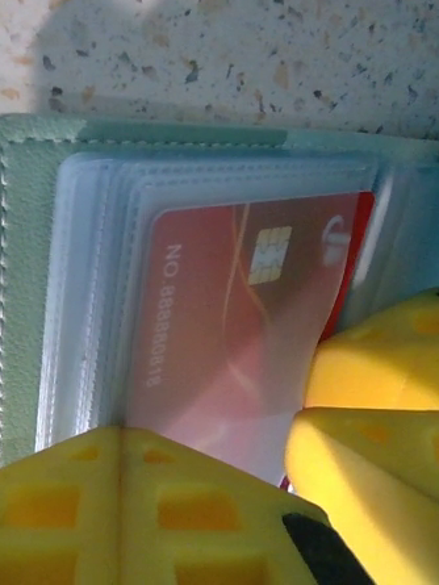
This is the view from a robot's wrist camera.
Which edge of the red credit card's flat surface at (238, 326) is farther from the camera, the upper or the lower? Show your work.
Normal (right, down, forward): (0.63, 0.37, -0.68)
Result: Lower.
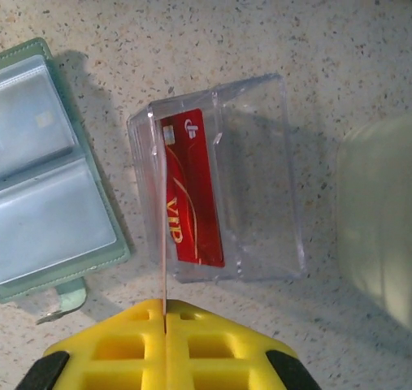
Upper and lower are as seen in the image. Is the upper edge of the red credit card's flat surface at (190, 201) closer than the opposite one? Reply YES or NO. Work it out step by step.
Normal (right, down, forward): (-0.61, 0.22, -0.76)
Result: YES
